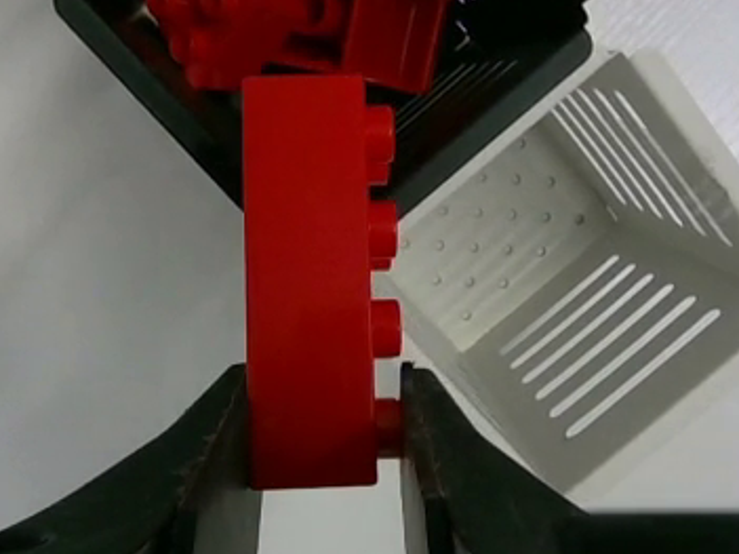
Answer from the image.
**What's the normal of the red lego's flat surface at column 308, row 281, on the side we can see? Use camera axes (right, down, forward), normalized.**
[0.03, -0.03, -1.00]

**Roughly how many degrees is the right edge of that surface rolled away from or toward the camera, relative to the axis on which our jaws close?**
1° away from the camera

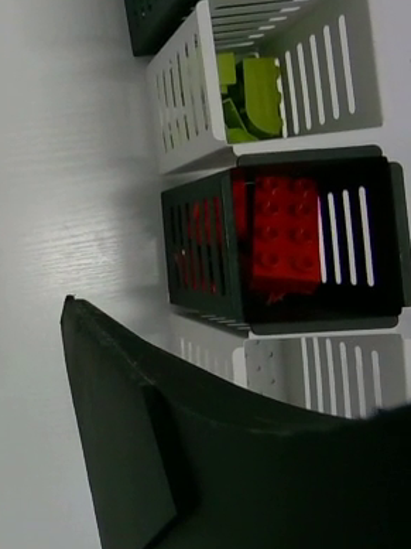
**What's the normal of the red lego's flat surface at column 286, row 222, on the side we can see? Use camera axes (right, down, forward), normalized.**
[0.14, -0.35, -0.93]

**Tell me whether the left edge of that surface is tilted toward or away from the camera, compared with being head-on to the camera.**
Toward the camera

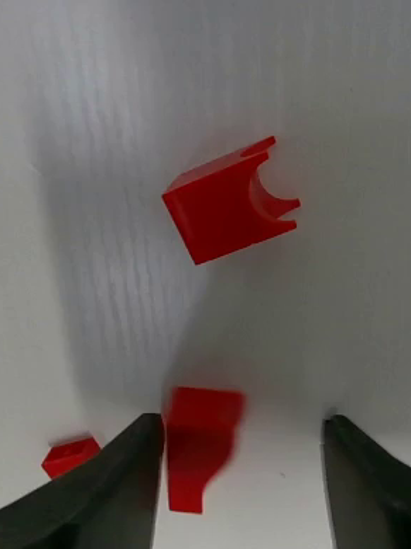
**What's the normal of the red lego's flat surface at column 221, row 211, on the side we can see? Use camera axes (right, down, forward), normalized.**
[-0.15, 0.39, -0.91]

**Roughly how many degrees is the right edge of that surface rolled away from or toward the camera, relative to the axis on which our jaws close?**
5° toward the camera

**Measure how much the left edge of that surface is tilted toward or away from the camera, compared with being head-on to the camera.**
7° away from the camera

